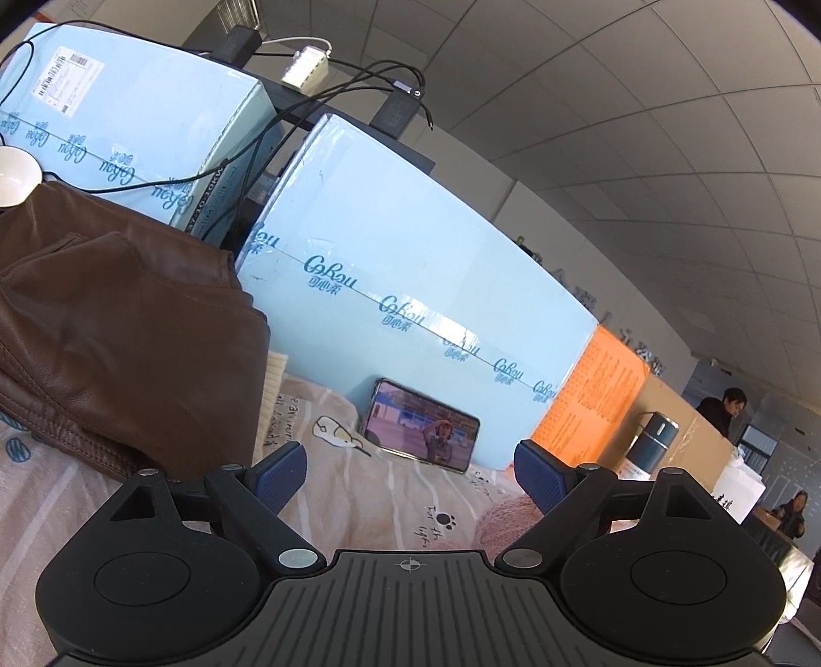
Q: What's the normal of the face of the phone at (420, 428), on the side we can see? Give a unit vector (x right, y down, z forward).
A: (0.57, -0.15, -0.81)
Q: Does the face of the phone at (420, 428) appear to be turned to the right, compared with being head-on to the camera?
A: Yes
